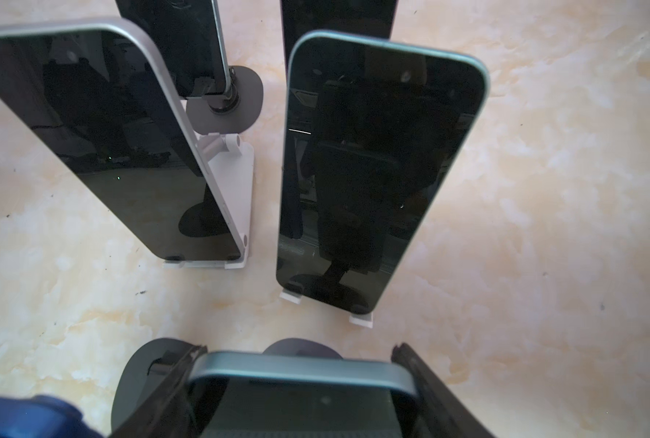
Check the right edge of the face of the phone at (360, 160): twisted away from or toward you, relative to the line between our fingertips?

toward

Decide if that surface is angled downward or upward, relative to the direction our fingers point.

down

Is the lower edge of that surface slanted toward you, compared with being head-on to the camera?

no

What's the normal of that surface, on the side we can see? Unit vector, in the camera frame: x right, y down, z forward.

x=-0.20, y=0.60, z=-0.77

